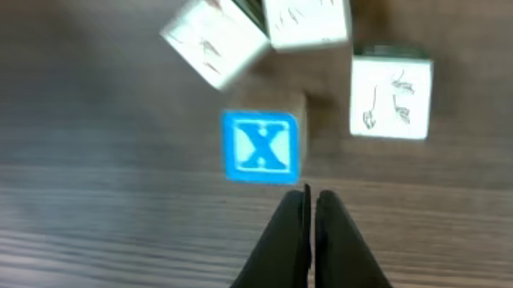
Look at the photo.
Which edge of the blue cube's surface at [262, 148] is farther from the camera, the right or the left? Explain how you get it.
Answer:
Normal (right, down, forward): [-0.27, 0.38, -0.89]
Result: left
